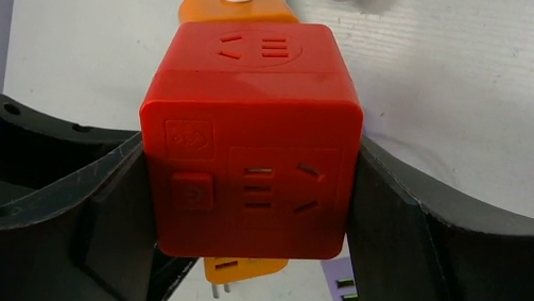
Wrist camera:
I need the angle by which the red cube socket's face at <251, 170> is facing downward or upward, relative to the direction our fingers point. 25° up
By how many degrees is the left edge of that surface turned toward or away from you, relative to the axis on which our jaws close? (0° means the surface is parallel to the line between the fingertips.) 2° away
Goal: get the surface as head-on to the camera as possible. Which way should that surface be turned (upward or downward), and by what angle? Turn it 36° up
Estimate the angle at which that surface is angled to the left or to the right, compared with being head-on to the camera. 4° left
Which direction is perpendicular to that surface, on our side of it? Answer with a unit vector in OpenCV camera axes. (-0.02, 0.55, -0.83)
